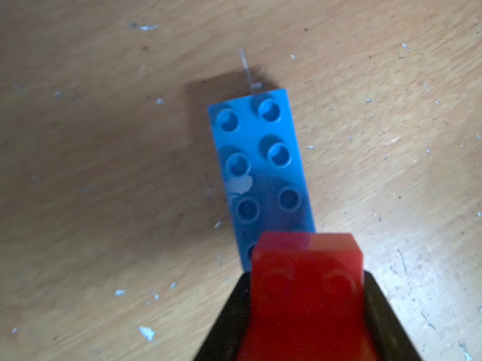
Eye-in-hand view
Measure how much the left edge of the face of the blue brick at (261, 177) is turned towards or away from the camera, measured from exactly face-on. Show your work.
Normal (right, down, forward): [-0.13, 0.11, -0.99]
Result: Away by 3 degrees
